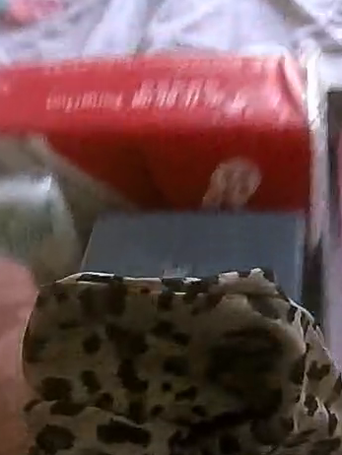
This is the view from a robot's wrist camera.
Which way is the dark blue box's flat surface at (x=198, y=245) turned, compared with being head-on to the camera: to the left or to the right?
left

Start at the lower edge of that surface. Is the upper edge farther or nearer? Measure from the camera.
farther

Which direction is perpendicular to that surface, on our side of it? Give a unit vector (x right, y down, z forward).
[-0.17, -0.71, -0.69]

